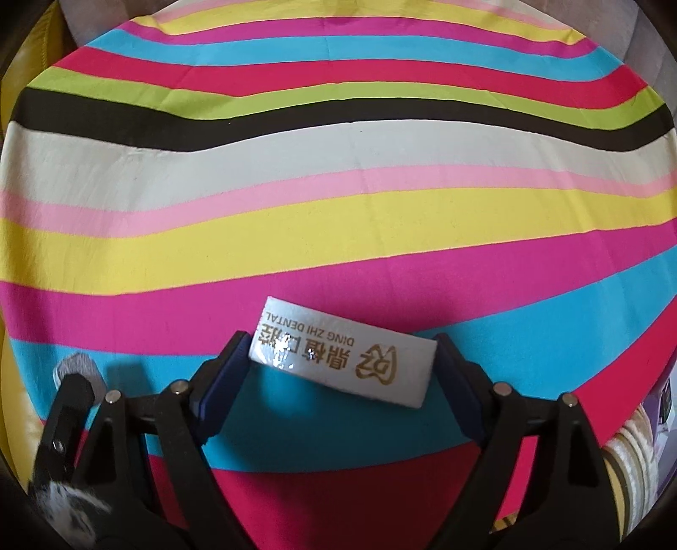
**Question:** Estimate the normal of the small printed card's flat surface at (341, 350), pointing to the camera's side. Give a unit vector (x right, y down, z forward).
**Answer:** x=-0.06, y=-0.34, z=-0.94

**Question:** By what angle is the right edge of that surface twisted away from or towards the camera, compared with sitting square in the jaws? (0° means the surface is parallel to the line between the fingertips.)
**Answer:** towards the camera by 3°

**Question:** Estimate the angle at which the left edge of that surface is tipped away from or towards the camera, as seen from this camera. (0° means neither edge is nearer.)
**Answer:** away from the camera by 3°

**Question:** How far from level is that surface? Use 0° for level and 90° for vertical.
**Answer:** 3°

